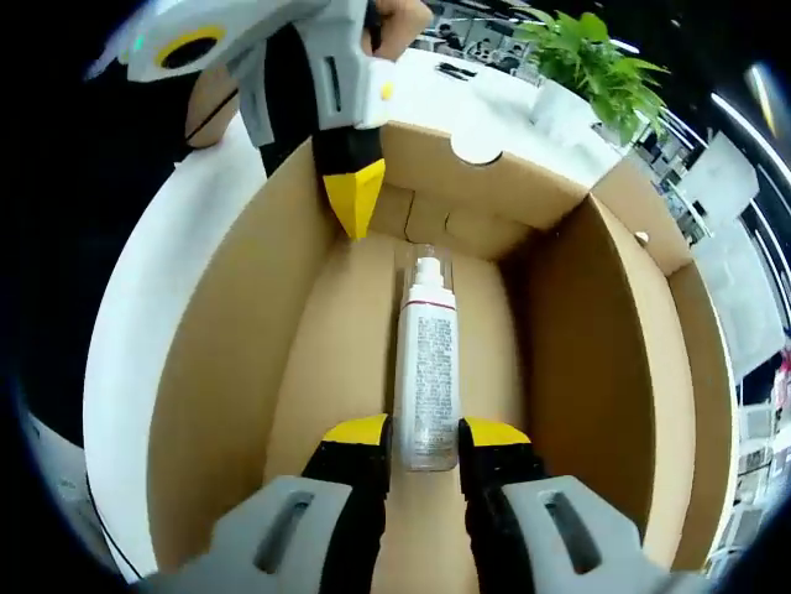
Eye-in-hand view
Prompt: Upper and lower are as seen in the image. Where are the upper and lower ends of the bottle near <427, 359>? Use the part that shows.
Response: <431, 246> and <422, 471>

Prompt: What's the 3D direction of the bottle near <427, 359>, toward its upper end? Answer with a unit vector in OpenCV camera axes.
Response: [0.09, -0.85, 0.52]

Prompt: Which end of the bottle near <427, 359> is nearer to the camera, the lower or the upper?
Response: Lower.

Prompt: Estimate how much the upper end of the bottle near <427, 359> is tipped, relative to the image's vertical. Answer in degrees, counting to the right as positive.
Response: 2

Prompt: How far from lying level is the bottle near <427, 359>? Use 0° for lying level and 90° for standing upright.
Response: 1°.

